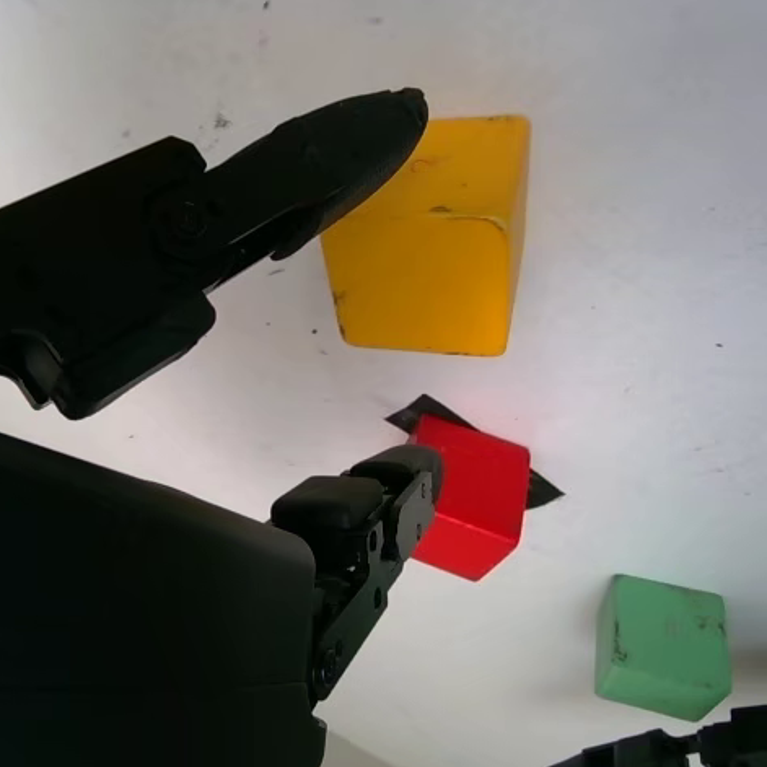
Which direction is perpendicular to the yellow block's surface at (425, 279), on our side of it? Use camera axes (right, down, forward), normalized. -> [-0.26, 0.71, -0.66]
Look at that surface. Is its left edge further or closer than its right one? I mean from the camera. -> Further
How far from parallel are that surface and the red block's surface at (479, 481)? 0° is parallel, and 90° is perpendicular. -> 89°
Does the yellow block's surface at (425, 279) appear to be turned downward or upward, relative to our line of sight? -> Down
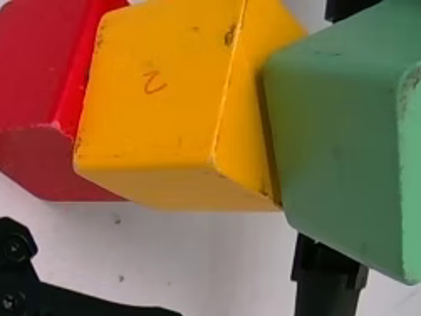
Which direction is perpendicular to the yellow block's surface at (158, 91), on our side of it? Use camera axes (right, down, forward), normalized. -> [-0.48, -0.34, -0.81]
